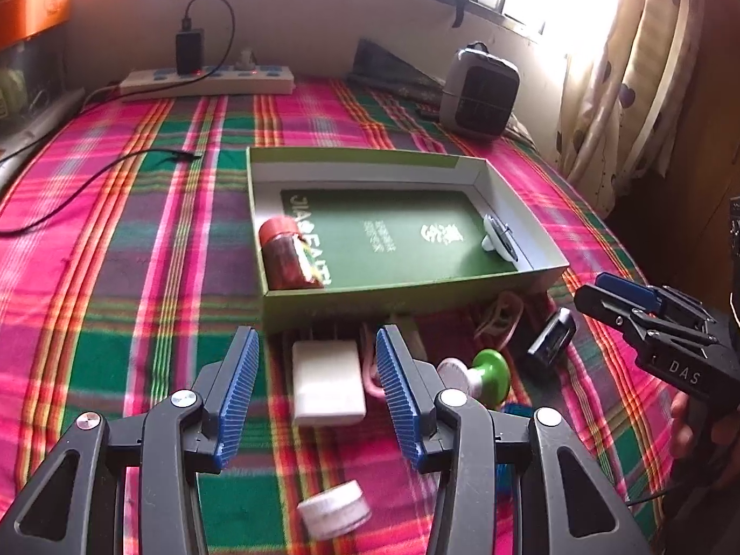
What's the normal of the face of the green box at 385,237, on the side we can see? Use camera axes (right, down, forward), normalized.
[0.26, -0.62, -0.74]

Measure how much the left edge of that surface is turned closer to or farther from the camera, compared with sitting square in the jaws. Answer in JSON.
{"direction": "closer", "degrees": 7}

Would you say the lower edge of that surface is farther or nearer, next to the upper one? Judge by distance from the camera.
Nearer.

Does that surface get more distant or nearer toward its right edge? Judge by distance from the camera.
More distant.

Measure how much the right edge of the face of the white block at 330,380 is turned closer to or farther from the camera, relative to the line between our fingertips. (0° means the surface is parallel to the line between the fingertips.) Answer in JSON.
{"direction": "farther", "degrees": 6}

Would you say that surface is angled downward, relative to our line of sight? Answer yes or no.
No.

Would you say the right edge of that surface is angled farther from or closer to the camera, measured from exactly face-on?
Farther.

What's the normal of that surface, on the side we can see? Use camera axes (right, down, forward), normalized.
[0.24, -0.67, -0.70]

